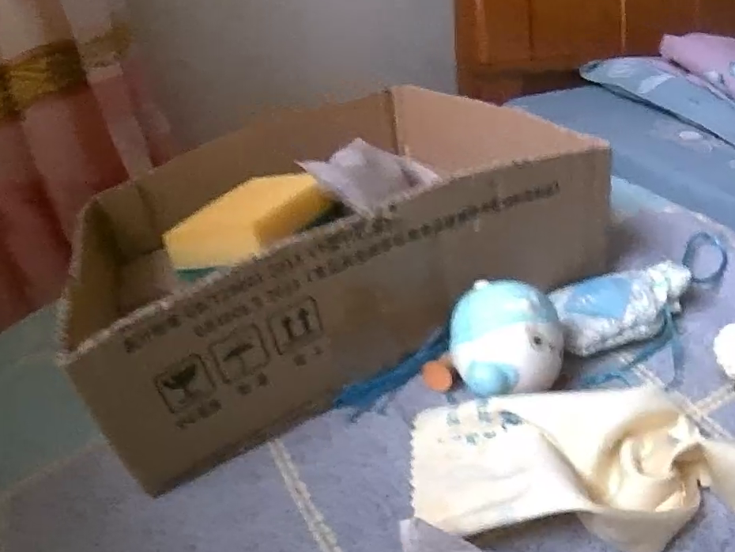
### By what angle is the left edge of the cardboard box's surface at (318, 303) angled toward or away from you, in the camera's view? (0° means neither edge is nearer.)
toward by 23 deg

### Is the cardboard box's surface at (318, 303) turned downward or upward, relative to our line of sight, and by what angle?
down by 26 deg

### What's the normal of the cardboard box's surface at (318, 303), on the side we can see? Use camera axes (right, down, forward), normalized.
(0.42, 0.37, -0.83)

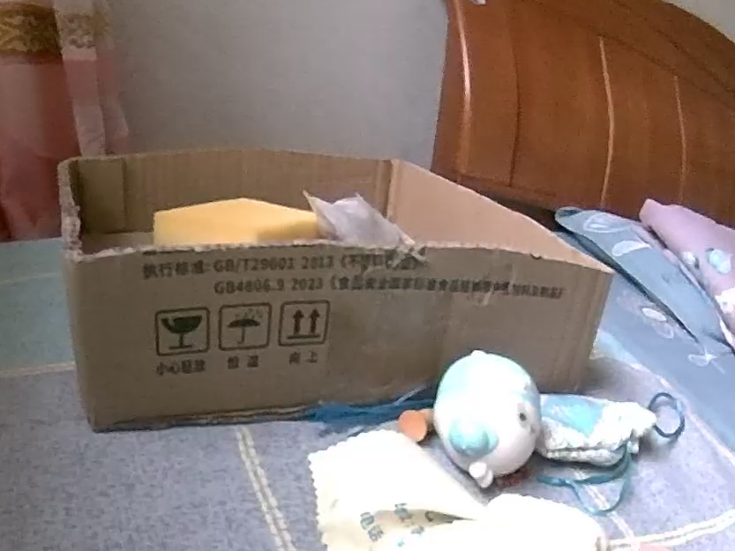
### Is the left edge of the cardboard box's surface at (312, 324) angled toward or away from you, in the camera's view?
toward

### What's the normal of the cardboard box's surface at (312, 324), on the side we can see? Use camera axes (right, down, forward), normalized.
(0.41, 0.36, -0.84)

